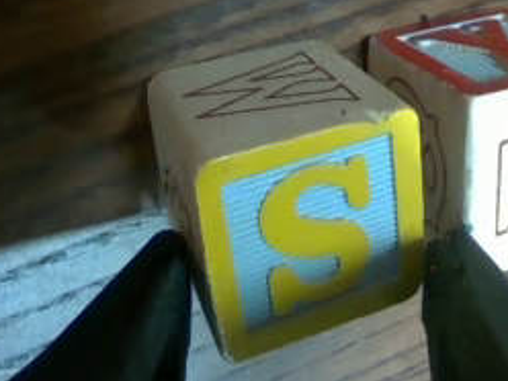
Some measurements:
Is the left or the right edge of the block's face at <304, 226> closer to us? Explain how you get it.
Normal (right, down, forward): [0.21, 0.39, -0.89]
Result: left

